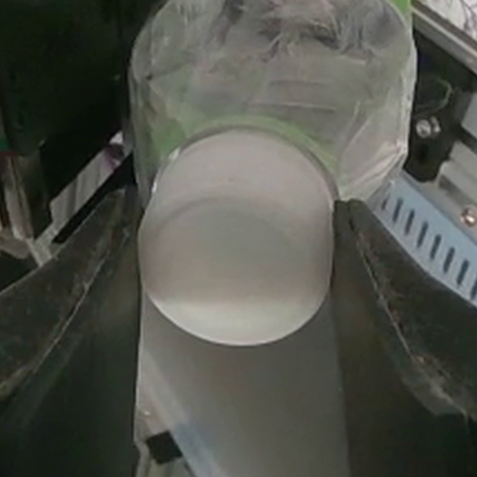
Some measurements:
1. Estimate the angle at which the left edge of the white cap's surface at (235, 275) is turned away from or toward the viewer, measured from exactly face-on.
0 degrees.
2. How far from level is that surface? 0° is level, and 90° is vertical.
58 degrees.
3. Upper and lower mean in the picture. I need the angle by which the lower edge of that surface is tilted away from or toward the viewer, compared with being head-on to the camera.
26 degrees away.
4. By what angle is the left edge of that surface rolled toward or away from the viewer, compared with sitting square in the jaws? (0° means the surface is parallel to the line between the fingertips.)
1 degree toward.
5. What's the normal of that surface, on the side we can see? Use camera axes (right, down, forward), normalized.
(0.00, 0.40, -0.91)
